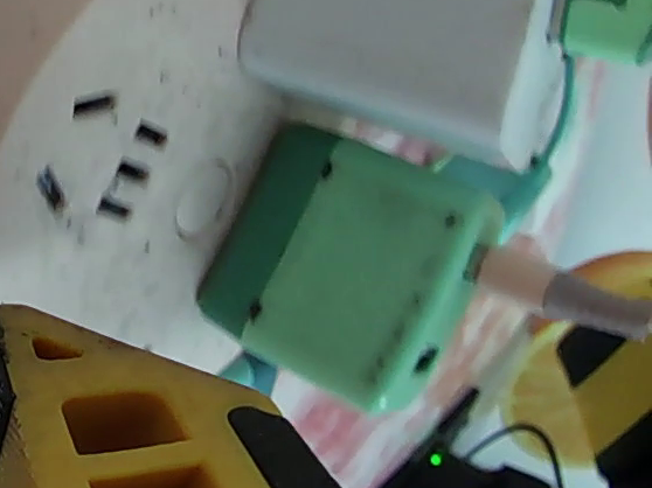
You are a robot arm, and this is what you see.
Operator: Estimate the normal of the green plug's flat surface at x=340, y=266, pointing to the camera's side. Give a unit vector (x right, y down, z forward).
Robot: x=-0.37, y=-0.13, z=-0.92
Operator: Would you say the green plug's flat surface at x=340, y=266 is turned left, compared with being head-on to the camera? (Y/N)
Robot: Y
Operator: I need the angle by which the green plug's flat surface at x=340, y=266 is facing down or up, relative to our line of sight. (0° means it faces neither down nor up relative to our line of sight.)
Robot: 6 degrees up.
